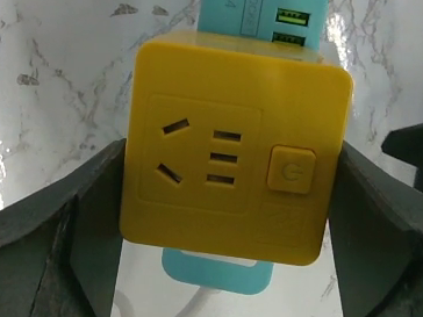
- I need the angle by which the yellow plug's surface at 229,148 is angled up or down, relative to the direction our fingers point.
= 41° up
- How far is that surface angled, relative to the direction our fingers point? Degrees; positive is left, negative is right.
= -1
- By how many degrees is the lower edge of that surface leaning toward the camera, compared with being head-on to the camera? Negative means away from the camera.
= -17
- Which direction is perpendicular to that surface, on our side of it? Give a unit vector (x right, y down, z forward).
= (-0.04, 0.31, -0.95)
